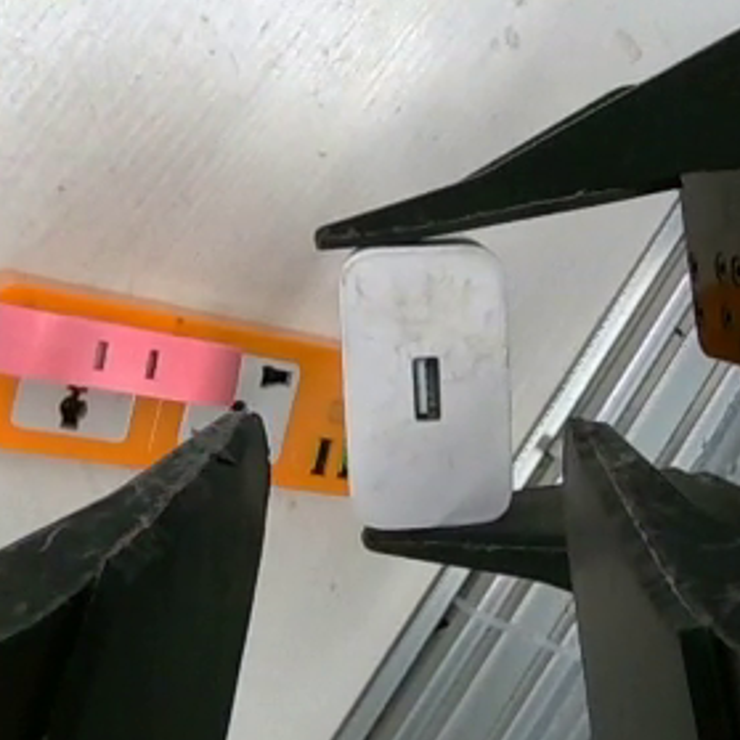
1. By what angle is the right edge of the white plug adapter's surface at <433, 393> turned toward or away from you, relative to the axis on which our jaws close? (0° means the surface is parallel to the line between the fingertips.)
3 degrees away from me.
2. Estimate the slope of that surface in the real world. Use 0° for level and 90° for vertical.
24 degrees.
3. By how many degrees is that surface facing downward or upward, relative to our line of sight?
11 degrees downward.
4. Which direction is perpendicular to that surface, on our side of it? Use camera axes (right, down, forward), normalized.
[-0.03, 0.16, -0.99]
